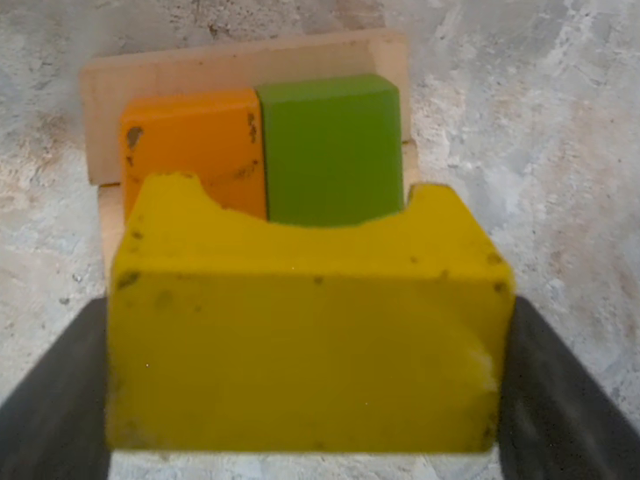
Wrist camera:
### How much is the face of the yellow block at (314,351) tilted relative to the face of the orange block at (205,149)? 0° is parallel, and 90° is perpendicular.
8 degrees

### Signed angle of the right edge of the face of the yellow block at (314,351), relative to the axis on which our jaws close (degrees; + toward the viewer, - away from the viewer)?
-1

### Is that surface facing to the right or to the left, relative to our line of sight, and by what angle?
Right by 4 degrees

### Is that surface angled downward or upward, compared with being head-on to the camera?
Down

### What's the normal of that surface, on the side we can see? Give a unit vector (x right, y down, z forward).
[0.07, 0.45, -0.89]

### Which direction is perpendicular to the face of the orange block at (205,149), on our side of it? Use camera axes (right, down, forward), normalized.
[0.21, 0.43, -0.88]

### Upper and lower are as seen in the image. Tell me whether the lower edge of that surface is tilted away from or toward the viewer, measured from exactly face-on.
Away

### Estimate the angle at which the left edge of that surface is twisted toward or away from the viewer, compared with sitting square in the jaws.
Toward by 10 degrees

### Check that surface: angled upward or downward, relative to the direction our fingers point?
Up

